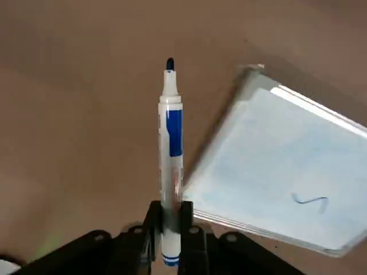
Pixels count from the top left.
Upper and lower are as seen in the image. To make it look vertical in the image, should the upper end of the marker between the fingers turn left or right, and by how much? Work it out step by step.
Ends: upper 170,58; lower 171,265
Result: 0°
